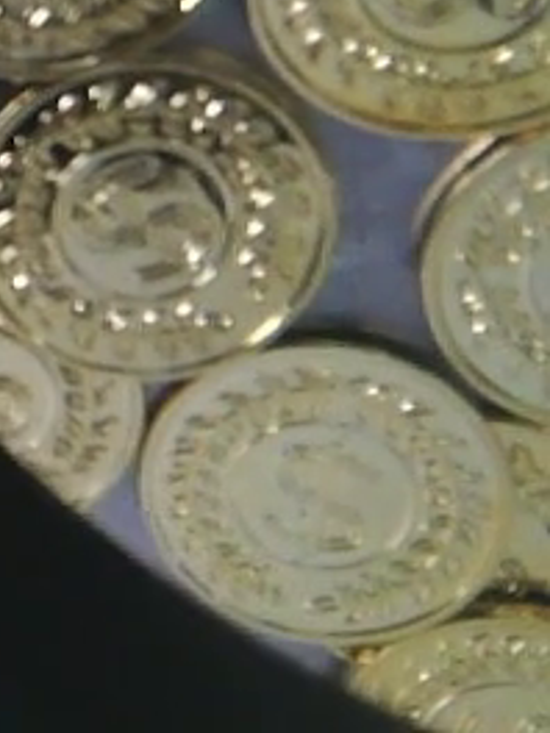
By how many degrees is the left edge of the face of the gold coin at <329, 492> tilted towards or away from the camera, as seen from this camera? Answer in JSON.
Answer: {"direction": "towards", "degrees": 12}
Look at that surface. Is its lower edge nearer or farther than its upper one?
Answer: Farther
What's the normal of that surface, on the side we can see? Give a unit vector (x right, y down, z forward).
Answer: [0.16, 0.48, -0.86]
